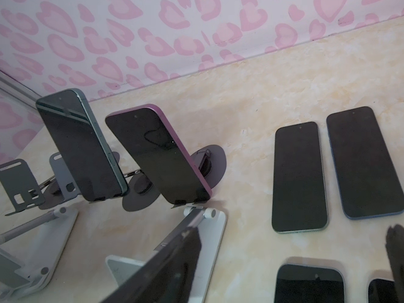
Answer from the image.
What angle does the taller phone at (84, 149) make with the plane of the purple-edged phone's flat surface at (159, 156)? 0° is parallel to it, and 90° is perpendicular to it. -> 17 deg.
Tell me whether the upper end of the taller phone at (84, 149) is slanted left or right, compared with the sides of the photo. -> Left.
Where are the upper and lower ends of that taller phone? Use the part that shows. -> (55, 91) and (109, 202)
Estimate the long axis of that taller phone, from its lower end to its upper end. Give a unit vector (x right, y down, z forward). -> x=-0.33, y=-0.91, z=-0.24
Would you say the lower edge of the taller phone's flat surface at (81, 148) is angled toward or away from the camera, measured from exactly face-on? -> Away from the camera.
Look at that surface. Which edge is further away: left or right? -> The left edge.
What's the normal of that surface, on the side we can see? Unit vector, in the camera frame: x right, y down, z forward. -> x=-0.47, y=0.38, z=-0.79
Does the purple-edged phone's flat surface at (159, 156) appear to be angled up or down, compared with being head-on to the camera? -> Down.
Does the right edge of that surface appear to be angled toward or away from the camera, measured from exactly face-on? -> Toward the camera.
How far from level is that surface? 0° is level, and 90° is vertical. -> 71 deg.
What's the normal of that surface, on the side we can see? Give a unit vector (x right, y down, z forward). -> x=-0.38, y=0.63, z=-0.67
